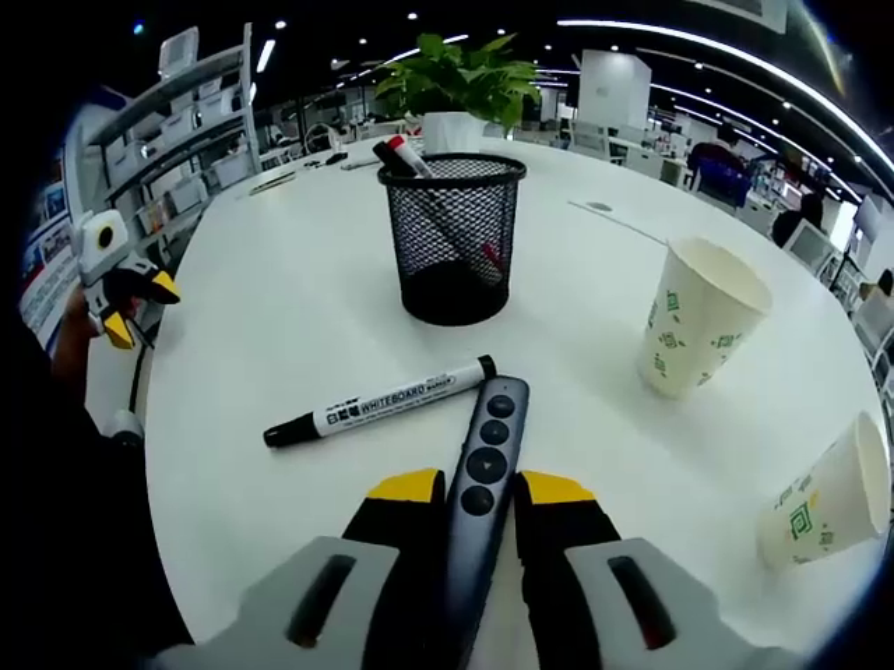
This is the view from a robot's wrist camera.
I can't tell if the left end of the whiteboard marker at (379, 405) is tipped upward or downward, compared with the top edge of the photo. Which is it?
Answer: Downward
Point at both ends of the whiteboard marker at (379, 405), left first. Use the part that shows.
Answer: (264, 438) and (496, 368)
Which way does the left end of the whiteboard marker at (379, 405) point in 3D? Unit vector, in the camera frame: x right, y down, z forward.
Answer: x=-0.94, y=0.26, z=-0.23
